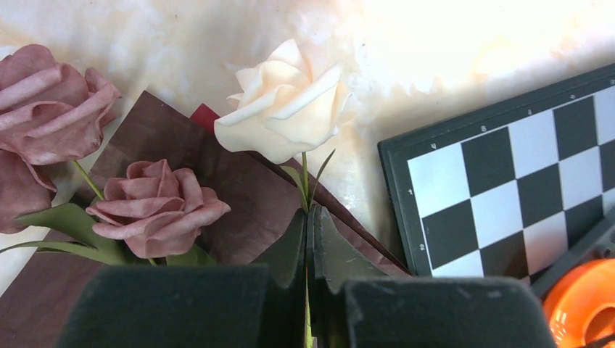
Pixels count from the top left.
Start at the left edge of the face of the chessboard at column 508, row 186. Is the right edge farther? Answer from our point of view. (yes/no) yes
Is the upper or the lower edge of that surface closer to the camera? upper
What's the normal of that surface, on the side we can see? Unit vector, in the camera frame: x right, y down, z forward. [0.24, 0.15, -0.96]
